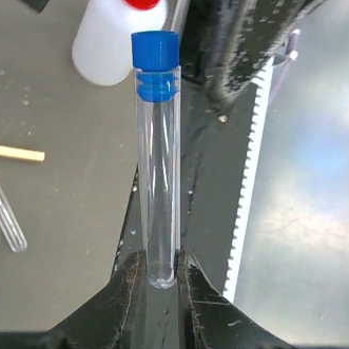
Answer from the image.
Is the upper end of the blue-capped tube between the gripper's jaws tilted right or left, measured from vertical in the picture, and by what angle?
Left by 2°.
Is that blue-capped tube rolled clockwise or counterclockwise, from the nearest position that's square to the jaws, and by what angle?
Counterclockwise by 1°.
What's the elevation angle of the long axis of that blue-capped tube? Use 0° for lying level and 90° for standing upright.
40°.
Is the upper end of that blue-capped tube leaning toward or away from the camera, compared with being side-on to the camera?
Toward.
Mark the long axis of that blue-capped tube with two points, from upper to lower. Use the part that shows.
(155, 31) and (163, 288)
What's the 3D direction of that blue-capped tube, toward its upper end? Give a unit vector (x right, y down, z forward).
(-0.01, -0.85, -0.52)
